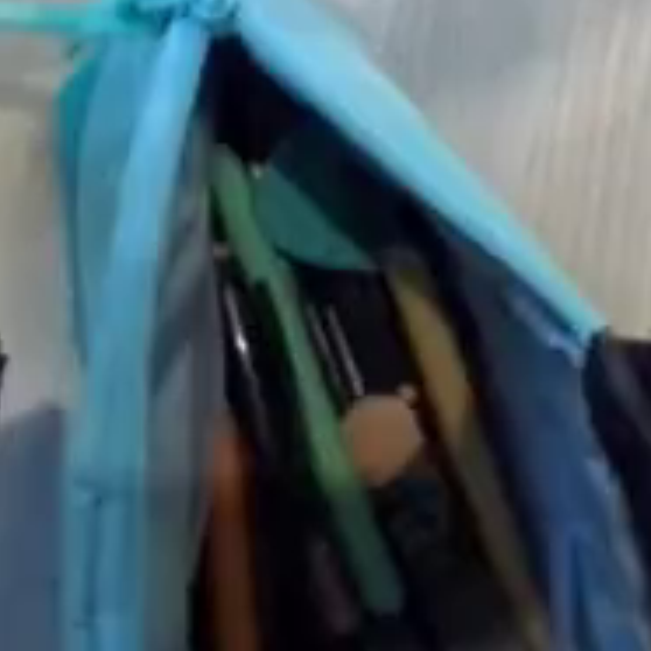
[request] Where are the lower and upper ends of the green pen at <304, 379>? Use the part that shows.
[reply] <389, 616> and <221, 147>
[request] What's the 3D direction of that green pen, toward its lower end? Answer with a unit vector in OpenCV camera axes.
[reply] x=0.34, y=0.94, z=0.03
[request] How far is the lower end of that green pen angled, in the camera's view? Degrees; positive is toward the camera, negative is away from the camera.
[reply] -4
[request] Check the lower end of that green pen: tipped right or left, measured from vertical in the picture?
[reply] right
